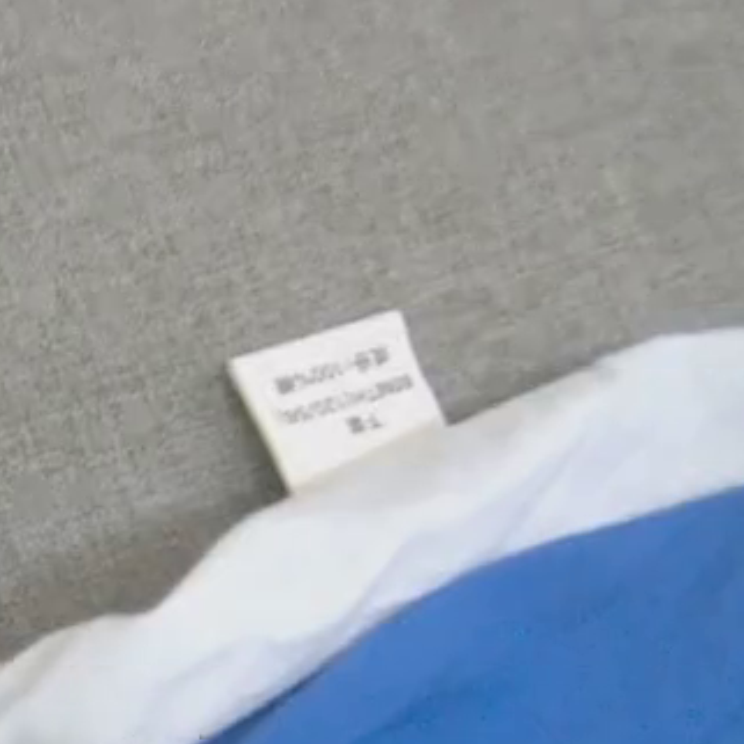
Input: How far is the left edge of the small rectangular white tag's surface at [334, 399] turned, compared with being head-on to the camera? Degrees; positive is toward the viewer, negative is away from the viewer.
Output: 28
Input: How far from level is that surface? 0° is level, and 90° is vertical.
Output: 2 degrees.
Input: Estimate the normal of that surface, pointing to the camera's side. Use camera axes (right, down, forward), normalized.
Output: x=0.48, y=-0.25, z=-0.84
